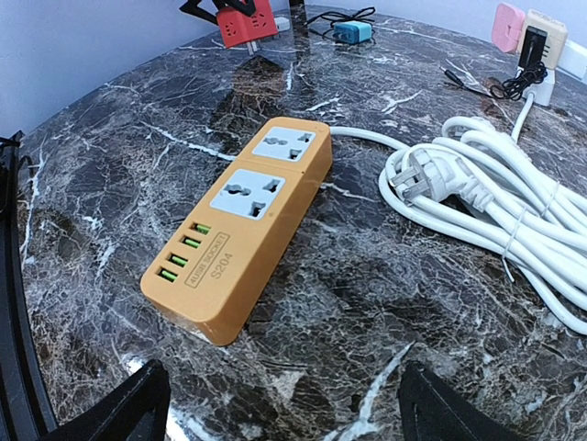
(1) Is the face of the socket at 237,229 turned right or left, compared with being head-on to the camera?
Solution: left
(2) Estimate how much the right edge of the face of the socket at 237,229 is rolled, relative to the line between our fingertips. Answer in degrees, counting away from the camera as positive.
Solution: -6
